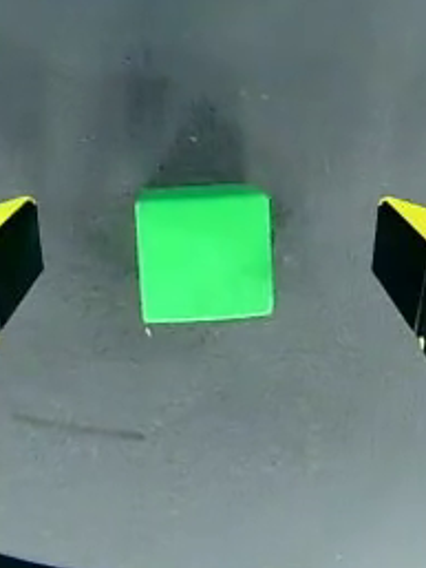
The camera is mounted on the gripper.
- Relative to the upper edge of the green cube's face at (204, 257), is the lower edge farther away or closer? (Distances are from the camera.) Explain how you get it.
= Normal (right, down, forward): [0.07, 0.30, -0.95]
Result: Farther away.
